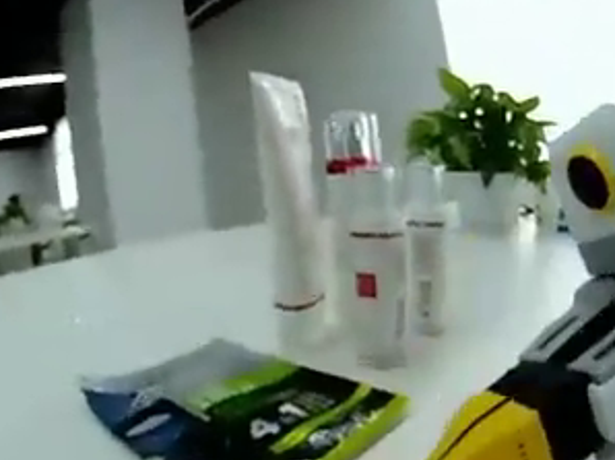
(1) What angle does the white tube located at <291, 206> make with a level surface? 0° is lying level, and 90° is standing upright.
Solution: 88 degrees.
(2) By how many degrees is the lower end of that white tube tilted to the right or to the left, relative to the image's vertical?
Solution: To the right by 7 degrees.
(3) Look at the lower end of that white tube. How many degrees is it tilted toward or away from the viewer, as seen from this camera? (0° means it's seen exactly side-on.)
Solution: Away from the viewer by 4 degrees.
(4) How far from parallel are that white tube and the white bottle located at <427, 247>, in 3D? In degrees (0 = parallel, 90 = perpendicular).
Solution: 2 degrees.
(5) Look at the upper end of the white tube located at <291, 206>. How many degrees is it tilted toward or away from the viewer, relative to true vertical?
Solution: 0 degrees.
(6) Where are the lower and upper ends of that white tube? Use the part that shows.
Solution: <304, 344> and <271, 70>
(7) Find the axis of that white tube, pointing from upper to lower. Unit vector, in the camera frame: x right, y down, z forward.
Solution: x=0.10, y=0.99, z=0.11
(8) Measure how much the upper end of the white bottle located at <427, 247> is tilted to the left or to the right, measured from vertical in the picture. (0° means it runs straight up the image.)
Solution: To the left by 2 degrees.
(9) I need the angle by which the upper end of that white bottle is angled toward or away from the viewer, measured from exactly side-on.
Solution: Toward the viewer by 8 degrees.
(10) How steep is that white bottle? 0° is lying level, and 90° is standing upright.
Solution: 87 degrees.
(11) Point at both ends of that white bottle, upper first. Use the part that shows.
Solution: <420, 161> and <427, 333>
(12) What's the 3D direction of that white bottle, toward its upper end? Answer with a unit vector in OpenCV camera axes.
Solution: x=-0.08, y=-0.99, z=-0.08
